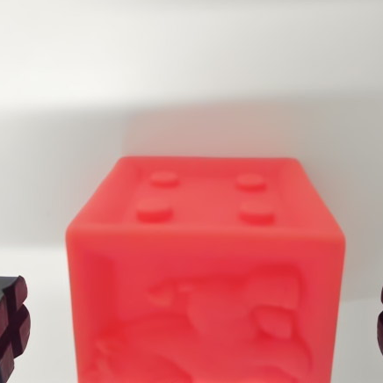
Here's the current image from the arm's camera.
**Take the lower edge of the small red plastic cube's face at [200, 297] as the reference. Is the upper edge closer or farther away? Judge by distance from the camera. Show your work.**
Normal (right, down, forward): (-0.06, 0.29, -0.95)
Result: Closer

